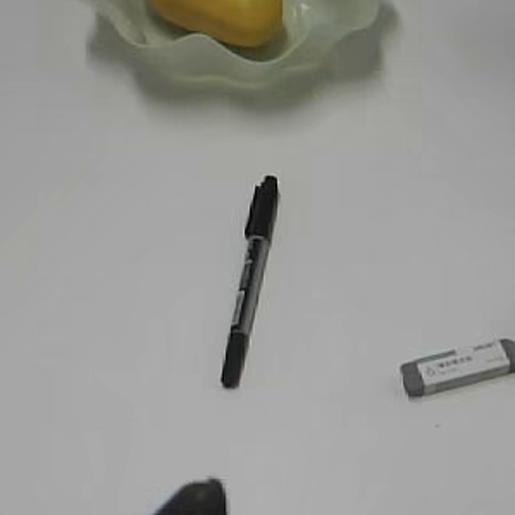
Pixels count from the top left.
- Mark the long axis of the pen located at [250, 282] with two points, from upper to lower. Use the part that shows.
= [269, 175] and [230, 388]
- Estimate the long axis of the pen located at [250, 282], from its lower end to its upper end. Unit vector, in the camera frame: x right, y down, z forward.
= x=0.14, y=-0.75, z=0.65
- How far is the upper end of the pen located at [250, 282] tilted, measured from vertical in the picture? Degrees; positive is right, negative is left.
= 10
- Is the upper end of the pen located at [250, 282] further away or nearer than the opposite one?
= Further away.
